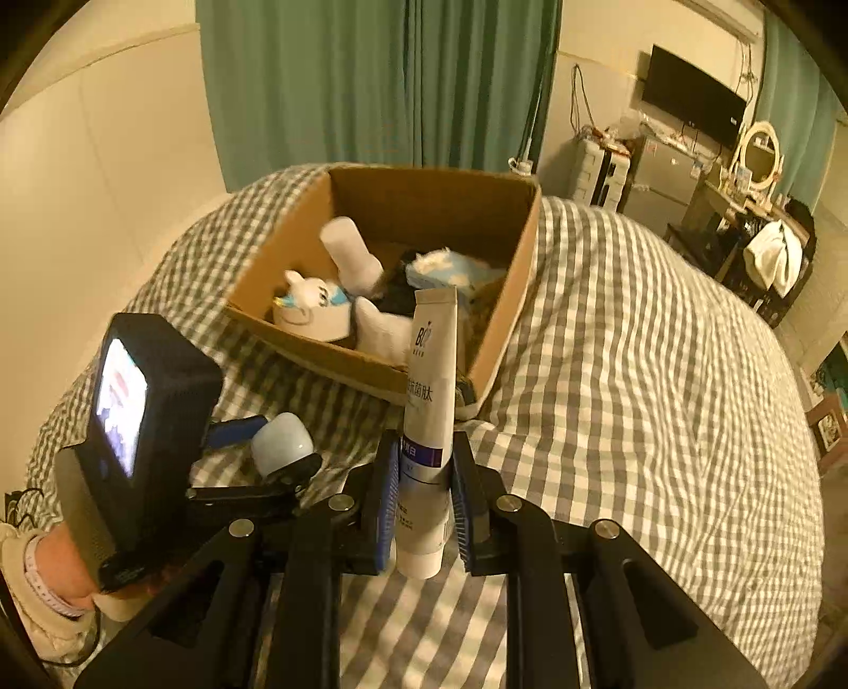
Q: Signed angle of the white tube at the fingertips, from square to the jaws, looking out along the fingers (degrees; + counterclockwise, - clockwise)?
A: -3
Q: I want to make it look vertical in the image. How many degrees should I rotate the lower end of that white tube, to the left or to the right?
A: Turn it 4 degrees right.
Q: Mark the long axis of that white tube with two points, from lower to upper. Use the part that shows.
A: (418,580) and (437,286)
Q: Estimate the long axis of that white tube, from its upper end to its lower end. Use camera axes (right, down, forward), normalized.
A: [-0.06, 1.00, 0.01]
